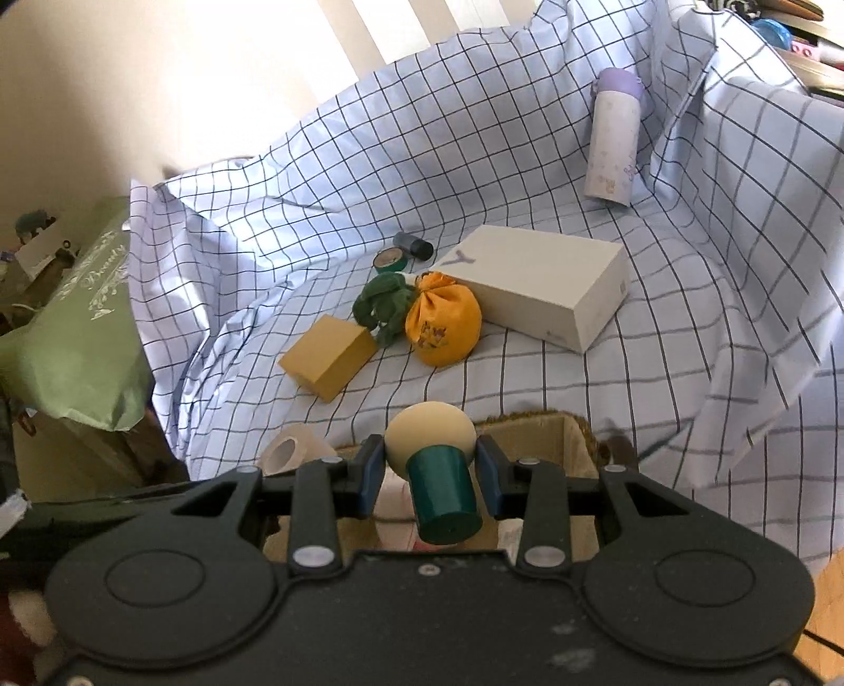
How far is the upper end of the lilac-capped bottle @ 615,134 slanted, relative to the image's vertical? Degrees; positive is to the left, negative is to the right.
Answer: -4
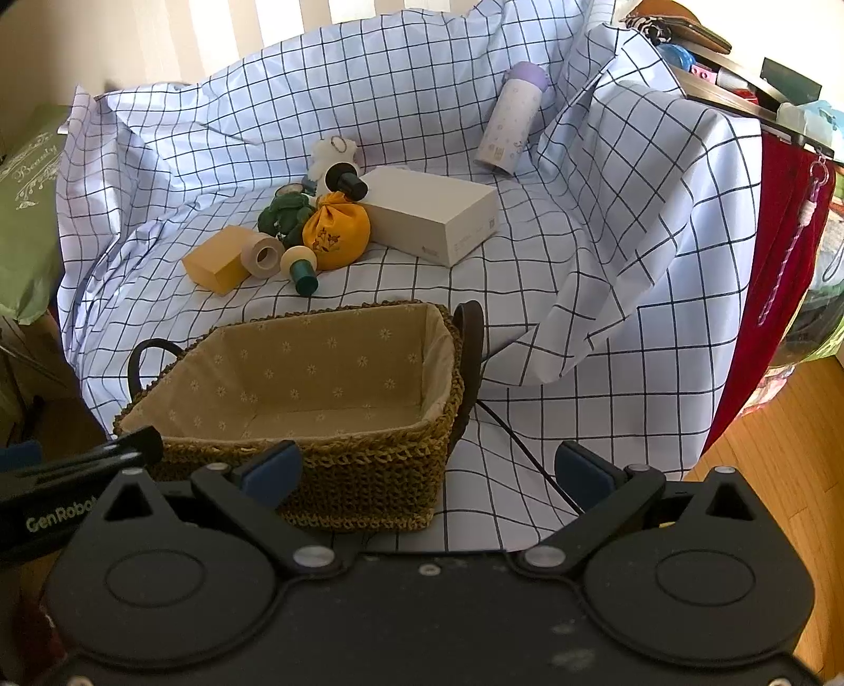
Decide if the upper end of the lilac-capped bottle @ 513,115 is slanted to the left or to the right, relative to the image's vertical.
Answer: To the right.
